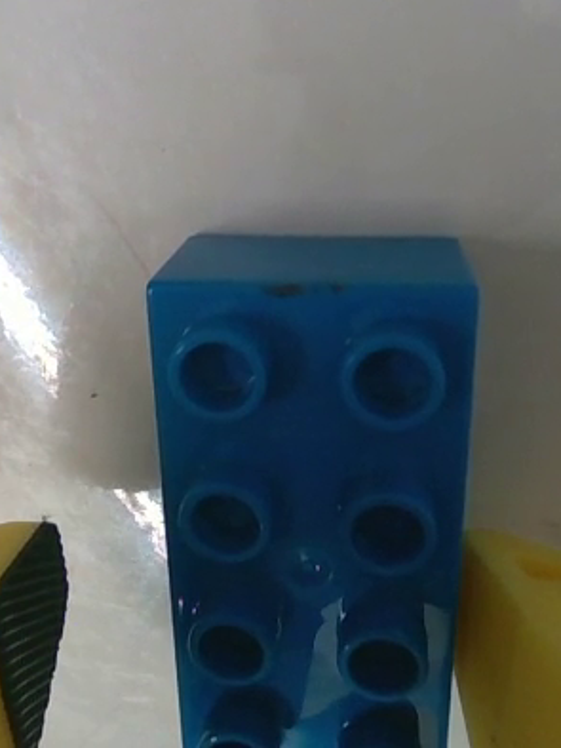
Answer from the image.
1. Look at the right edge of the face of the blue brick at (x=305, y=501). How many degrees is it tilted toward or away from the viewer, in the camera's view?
toward by 3°
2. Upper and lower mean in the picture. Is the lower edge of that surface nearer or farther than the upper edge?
farther
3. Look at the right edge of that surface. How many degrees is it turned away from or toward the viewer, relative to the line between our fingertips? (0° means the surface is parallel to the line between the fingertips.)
toward by 6°
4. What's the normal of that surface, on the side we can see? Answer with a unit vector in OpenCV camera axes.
x=-0.07, y=0.40, z=-0.91
